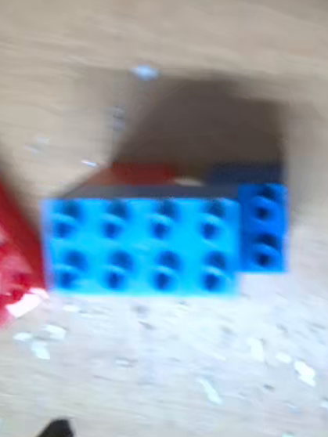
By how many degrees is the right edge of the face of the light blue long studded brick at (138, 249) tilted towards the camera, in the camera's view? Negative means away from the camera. 14
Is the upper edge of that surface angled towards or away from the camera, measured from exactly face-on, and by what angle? 18° towards
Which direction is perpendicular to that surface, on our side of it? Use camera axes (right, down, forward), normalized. x=-0.19, y=0.24, z=-0.95
